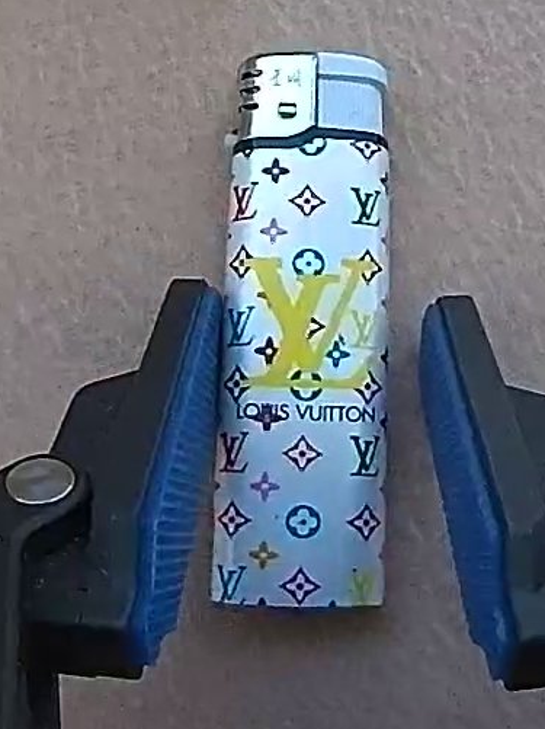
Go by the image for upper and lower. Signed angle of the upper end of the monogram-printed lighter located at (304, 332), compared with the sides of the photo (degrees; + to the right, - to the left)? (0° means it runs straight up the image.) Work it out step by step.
Ends: upper (314, 52); lower (295, 609)
Result: 2
